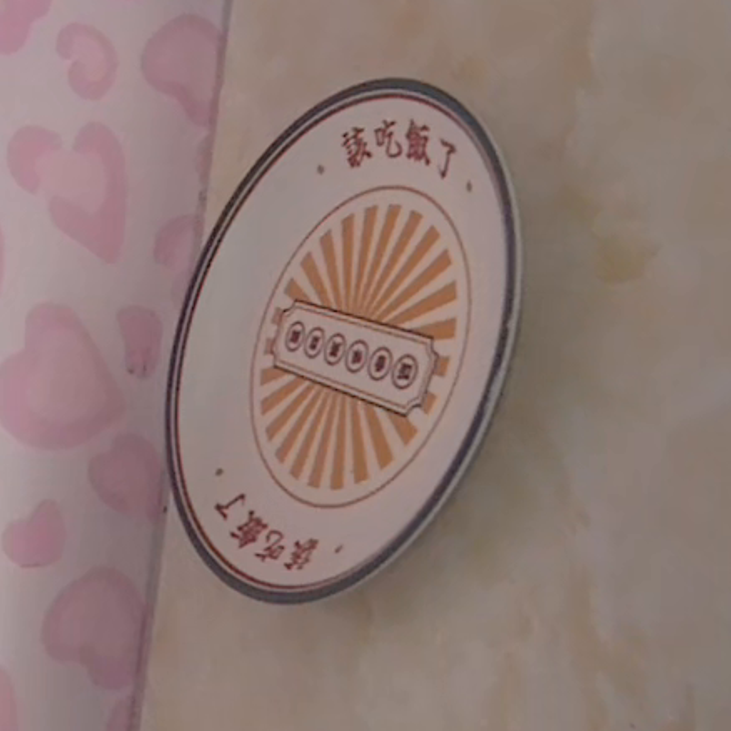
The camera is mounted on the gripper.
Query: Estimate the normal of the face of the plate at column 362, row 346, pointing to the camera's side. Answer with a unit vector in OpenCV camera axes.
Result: x=-0.74, y=-0.23, z=-0.64
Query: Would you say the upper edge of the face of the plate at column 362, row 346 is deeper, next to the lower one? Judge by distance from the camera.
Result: Yes.
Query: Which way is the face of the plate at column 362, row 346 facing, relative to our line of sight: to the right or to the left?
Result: To the left.
